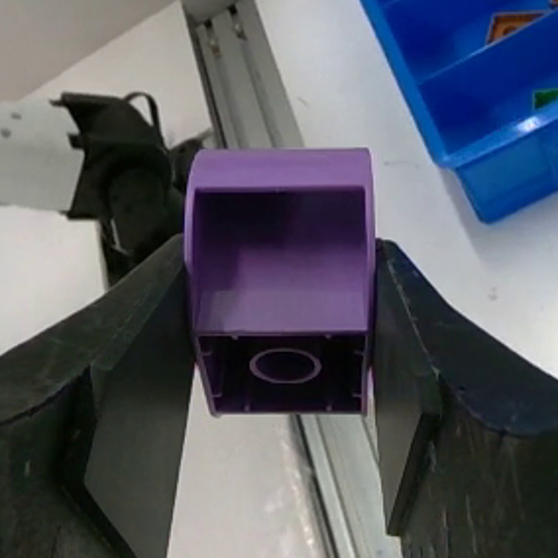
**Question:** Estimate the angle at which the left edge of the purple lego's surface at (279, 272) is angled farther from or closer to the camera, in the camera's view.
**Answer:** farther by 10 degrees

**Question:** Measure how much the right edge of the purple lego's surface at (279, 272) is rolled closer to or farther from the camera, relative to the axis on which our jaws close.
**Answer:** closer by 7 degrees

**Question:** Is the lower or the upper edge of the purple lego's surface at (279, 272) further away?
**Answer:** upper

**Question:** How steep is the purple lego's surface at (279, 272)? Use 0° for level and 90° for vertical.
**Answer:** 22 degrees

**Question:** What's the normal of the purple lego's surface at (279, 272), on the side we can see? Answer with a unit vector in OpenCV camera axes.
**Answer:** (-0.17, -0.27, -0.95)

